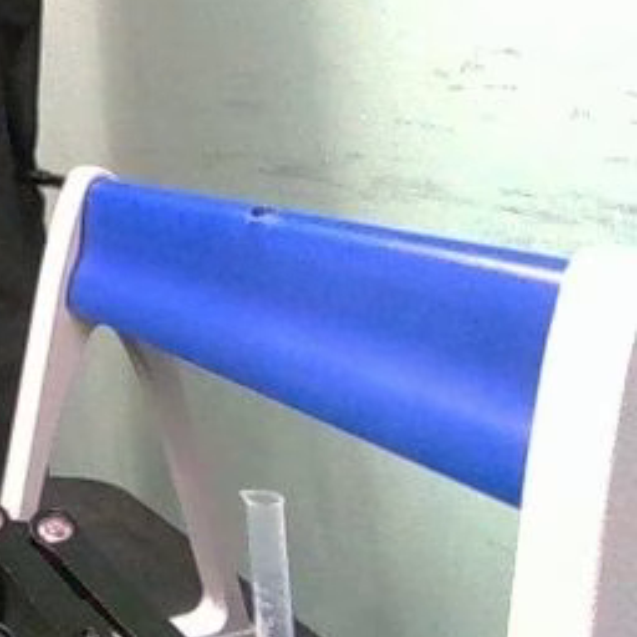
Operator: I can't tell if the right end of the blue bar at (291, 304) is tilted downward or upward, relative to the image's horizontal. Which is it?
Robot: Down
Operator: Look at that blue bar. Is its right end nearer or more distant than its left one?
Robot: Nearer
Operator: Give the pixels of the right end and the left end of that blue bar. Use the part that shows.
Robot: (553, 397) and (77, 228)
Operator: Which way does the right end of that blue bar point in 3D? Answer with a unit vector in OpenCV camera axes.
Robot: (0.64, 0.22, -0.73)
